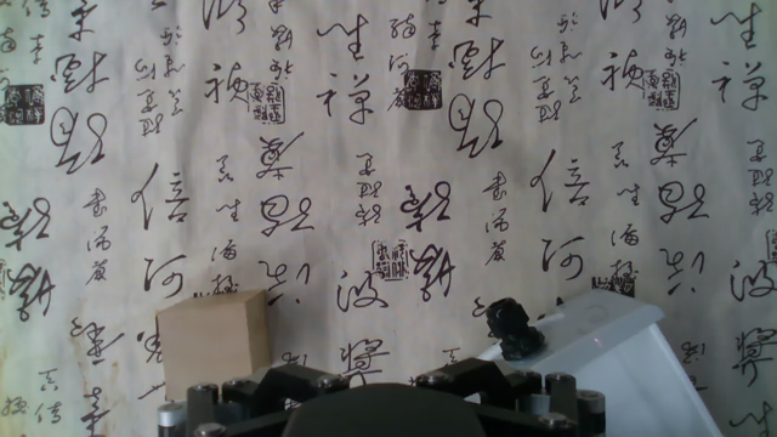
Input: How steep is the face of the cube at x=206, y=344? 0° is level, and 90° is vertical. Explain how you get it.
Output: Normal (right, down, forward): (0.01, -0.02, -1.00)
Up: (0.02, 0.01, -1.00)
Result: 1 deg.
